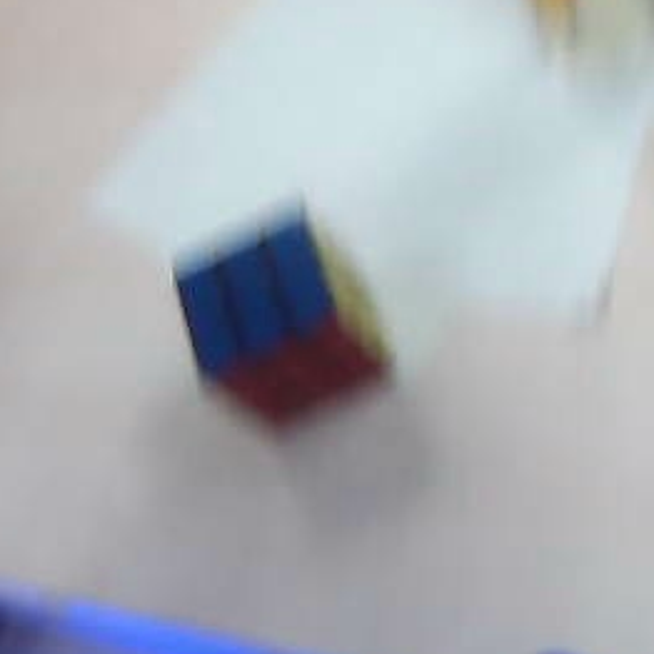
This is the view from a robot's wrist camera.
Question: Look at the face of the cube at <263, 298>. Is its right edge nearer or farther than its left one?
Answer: nearer

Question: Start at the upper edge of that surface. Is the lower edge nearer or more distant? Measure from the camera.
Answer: nearer

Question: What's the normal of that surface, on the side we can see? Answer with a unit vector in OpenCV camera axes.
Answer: [-0.42, -0.44, -0.79]

